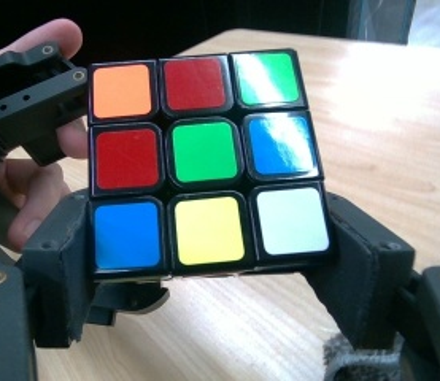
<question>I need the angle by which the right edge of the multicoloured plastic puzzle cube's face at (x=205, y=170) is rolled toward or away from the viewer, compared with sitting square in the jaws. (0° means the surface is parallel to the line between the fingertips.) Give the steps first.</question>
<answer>Normal (right, down, forward): x=0.13, y=-0.27, z=-0.95
Line between the fingertips: x=0.99, y=0.01, z=0.14
Result: 1° toward.</answer>
